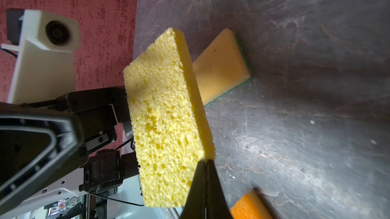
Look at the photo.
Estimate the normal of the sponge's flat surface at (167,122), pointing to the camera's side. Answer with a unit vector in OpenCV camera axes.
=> [-0.60, 0.06, -0.80]
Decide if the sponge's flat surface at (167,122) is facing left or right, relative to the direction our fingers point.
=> Left.
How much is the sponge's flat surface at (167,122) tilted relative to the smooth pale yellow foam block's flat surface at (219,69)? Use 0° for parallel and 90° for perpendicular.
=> 15 degrees.
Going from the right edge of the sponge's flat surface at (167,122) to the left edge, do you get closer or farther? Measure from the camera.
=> Farther.
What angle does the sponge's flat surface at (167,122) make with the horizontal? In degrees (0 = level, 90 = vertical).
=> 16 degrees.
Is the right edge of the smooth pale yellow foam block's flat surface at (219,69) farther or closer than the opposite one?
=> Closer.
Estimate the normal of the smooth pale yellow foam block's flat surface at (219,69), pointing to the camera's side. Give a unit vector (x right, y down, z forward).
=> [-0.79, 0.07, -0.61]
